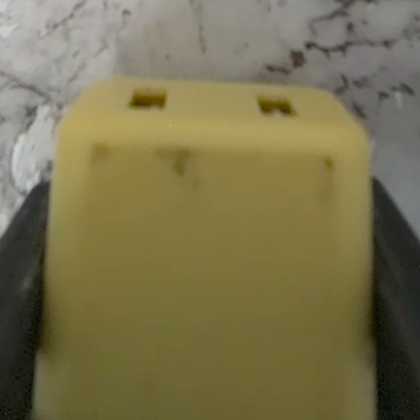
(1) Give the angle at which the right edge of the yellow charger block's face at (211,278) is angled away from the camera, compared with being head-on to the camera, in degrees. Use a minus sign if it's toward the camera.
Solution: 4
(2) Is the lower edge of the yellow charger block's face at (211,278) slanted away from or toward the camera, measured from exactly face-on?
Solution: away
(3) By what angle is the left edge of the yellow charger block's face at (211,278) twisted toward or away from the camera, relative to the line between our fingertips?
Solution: toward by 2°
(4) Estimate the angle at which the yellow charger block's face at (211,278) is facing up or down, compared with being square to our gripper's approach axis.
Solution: up by 31°
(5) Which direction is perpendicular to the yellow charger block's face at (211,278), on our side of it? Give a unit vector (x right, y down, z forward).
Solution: (0.06, 0.38, -0.92)
